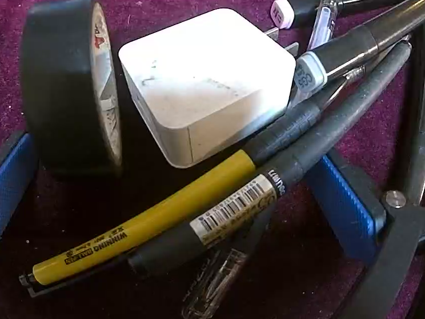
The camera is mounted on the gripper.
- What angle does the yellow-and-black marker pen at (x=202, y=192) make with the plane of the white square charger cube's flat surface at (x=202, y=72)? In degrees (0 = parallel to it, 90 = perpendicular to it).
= 10°
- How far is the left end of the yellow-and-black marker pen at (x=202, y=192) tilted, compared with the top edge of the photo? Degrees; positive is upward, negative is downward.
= -33
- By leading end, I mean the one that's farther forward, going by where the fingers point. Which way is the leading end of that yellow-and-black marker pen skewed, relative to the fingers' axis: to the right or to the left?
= Right
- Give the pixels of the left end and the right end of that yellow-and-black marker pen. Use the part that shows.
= (x=27, y=282) and (x=355, y=67)
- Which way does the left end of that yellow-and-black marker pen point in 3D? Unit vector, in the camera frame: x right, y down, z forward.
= [-0.81, 0.57, -0.11]
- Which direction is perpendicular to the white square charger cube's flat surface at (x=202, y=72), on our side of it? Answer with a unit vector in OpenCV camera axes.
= [0.00, -0.46, -0.89]
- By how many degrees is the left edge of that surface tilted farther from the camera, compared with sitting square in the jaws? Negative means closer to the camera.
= 7
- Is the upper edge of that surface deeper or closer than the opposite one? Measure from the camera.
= Deeper
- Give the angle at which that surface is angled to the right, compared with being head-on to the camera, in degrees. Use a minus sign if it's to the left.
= -3
